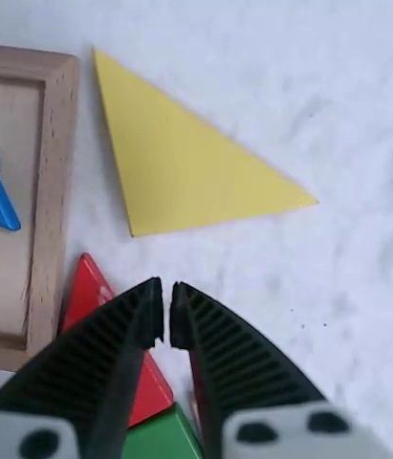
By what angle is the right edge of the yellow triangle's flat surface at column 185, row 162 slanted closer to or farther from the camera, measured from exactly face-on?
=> 0°
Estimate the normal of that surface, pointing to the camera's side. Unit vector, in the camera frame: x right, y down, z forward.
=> (0.03, 0.13, -0.99)
